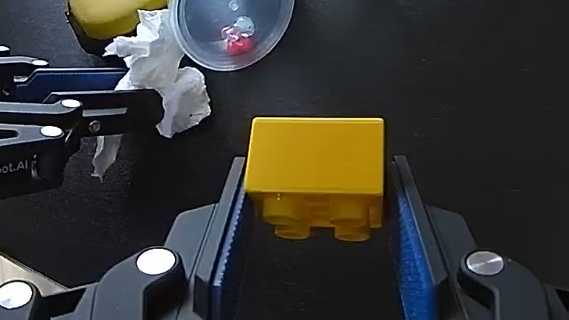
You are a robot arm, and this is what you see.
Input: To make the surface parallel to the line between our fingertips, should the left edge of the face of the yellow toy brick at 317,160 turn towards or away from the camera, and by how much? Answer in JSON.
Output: {"turn": "towards", "degrees": 4}
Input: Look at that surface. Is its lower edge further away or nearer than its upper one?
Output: Nearer
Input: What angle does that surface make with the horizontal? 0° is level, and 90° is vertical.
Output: 7°
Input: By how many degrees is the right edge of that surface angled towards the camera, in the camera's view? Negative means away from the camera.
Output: 4
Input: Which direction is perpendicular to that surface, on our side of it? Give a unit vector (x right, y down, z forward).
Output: (-0.13, -0.34, -0.93)
